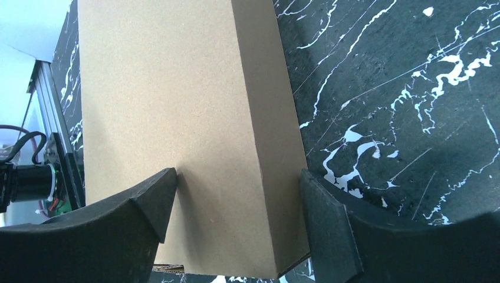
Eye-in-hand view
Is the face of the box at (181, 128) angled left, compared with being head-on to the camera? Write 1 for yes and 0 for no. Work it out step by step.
Normal (right, down, forward): (-0.57, -0.04, -0.82)
Result: 1
